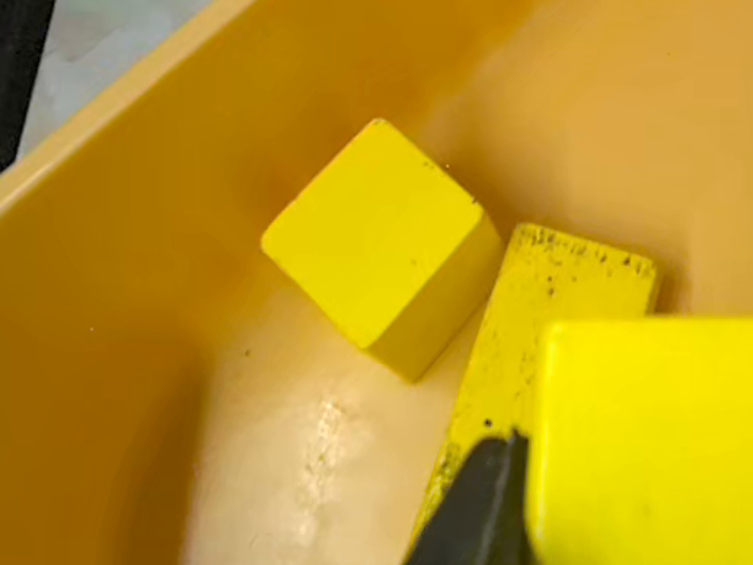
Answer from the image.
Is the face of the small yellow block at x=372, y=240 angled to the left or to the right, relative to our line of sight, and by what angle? left by 19°
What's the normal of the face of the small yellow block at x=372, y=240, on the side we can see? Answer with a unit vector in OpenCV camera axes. x=-0.31, y=-0.26, z=-0.91
